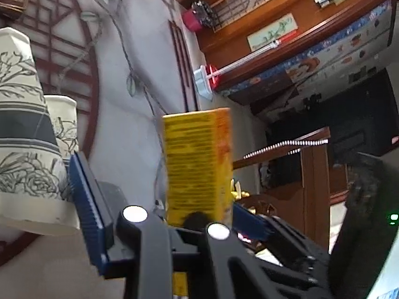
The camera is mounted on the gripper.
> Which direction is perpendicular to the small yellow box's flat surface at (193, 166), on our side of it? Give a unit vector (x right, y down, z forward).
x=-0.07, y=0.12, z=-0.99
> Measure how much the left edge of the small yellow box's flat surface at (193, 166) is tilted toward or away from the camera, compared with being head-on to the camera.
5° away.
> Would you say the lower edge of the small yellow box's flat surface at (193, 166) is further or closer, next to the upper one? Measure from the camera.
Further.
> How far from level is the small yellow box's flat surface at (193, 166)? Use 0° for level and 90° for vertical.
69°.
